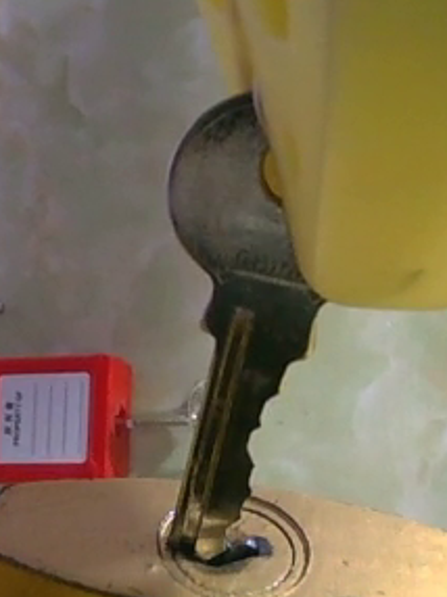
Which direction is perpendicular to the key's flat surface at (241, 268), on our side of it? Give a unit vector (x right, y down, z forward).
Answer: x=-0.06, y=0.28, z=-0.96
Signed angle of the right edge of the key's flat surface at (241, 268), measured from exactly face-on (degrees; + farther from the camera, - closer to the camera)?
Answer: -2
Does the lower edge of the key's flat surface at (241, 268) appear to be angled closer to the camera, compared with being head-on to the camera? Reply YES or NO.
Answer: NO
